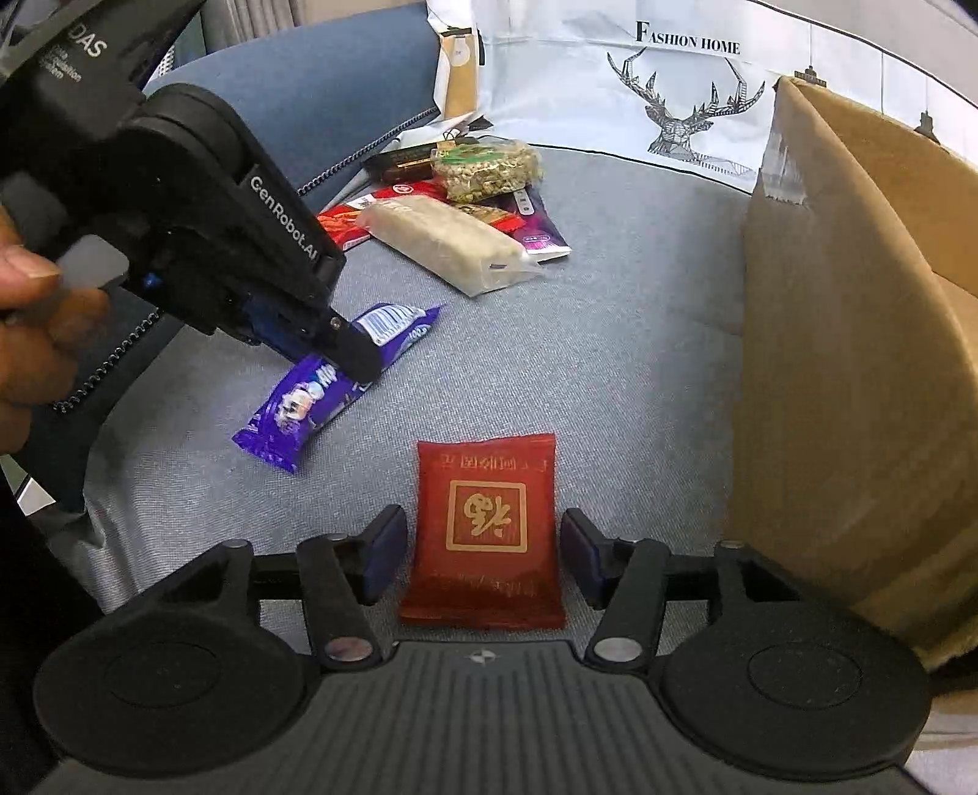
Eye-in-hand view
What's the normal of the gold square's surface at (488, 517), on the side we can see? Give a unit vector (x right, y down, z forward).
(0.02, -0.57, -0.82)
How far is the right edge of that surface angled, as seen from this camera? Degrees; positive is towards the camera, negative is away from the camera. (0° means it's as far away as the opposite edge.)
-1
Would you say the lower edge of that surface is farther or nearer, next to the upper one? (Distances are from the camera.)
nearer
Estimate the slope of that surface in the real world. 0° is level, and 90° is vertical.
4°
